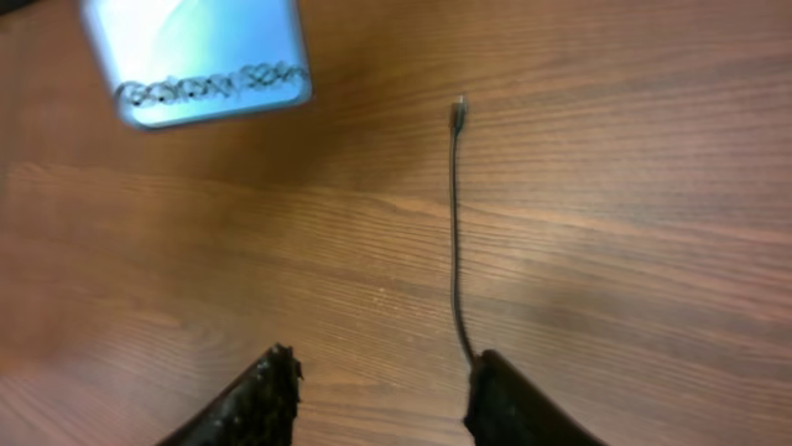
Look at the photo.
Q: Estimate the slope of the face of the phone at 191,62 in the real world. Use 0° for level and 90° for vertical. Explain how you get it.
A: Normal (right, down, forward): [0.44, 0.25, -0.86]
Up: [-0.41, -0.07, -0.91]
Result: 54°
